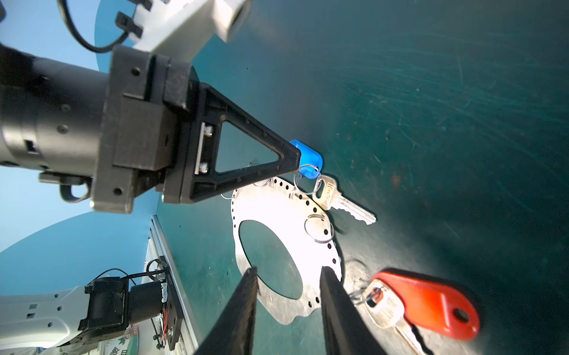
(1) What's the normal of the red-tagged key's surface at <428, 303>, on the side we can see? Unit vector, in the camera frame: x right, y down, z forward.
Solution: (-0.75, -0.06, -0.65)
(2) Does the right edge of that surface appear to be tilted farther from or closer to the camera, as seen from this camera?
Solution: closer
